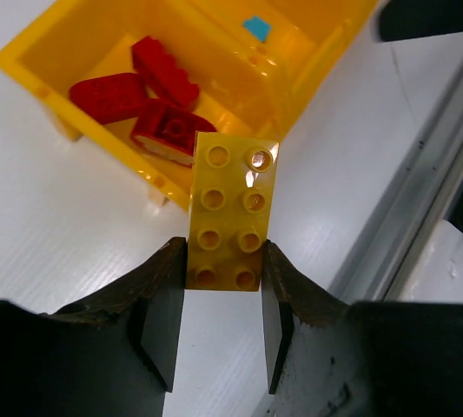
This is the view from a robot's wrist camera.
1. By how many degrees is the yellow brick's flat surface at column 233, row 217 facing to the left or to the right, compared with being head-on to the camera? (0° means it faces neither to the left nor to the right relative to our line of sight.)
Right by 10°
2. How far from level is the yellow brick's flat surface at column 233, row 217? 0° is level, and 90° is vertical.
18°
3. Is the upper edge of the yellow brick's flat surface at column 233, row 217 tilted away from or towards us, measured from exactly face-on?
Towards
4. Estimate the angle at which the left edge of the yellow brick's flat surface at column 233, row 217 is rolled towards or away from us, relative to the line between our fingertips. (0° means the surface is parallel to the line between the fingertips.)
Towards by 11°
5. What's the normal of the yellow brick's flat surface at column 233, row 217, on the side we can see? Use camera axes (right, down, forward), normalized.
[0.17, 0.17, -0.97]
